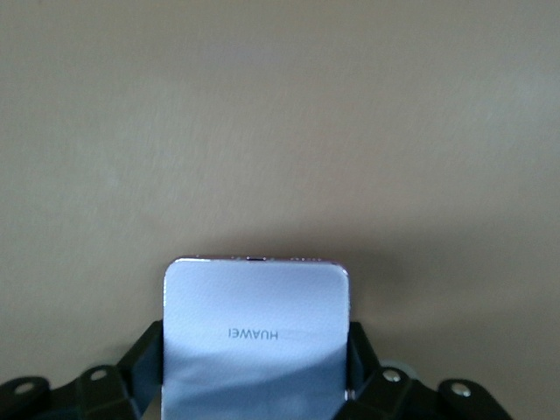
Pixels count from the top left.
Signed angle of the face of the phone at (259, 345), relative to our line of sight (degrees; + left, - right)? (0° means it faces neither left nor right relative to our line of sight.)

4

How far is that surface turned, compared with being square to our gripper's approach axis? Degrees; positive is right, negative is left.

-1

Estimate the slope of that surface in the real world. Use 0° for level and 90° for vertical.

3°

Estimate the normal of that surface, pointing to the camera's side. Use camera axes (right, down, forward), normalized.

x=-0.02, y=-0.06, z=-1.00

